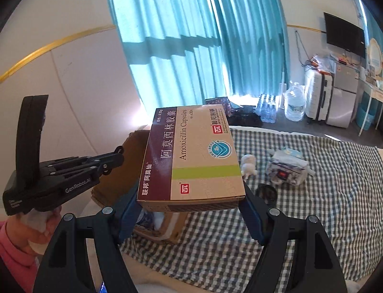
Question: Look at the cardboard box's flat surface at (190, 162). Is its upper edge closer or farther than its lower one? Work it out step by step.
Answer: Normal (right, down, forward): (-0.05, -0.63, -0.78)
Result: farther

